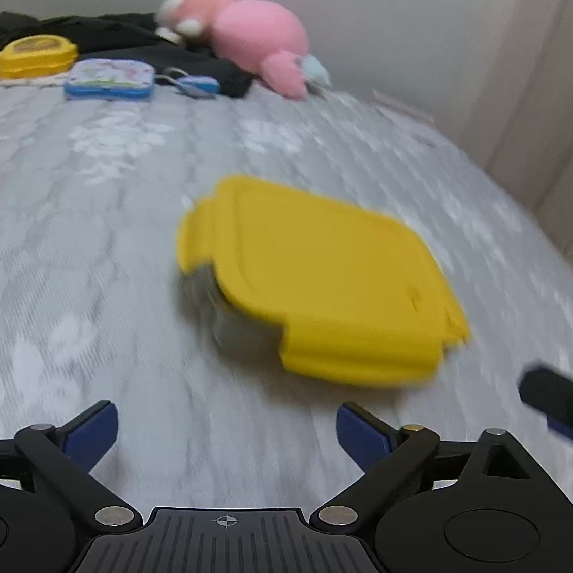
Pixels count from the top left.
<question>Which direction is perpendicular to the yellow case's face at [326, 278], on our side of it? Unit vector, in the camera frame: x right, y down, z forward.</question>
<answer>[0.37, -0.68, -0.64]</answer>
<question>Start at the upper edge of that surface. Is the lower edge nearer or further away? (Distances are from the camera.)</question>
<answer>Nearer.</answer>
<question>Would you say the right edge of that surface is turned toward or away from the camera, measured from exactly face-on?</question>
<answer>Away.</answer>
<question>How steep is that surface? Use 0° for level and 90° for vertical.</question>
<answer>2 degrees.</answer>
